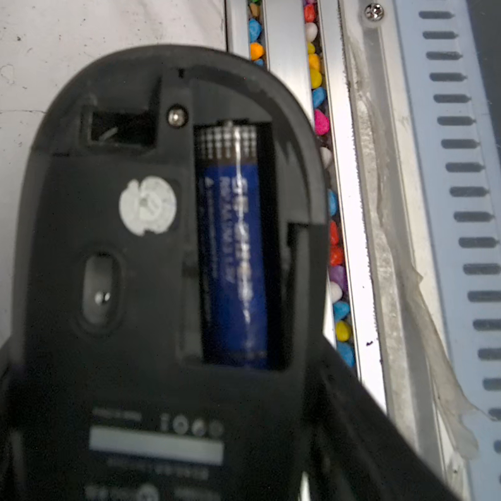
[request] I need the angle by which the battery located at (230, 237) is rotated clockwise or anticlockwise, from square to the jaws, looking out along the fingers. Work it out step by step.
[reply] Ends: upper (225, 122); lower (236, 367)
Axis, lower to upper (right, down, forward): x=-0.03, y=-1.00, z=-0.09
Fingers: x=-0.15, y=-0.68, z=0.72
Result: Anticlockwise by 1 degree.
